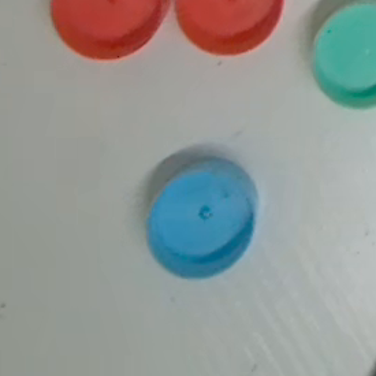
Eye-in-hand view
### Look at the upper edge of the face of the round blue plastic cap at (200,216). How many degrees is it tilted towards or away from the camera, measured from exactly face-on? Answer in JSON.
{"direction": "towards", "degrees": 24}

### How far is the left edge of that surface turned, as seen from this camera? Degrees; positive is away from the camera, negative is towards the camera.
12

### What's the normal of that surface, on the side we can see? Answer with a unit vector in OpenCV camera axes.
[-0.20, 0.37, -0.91]

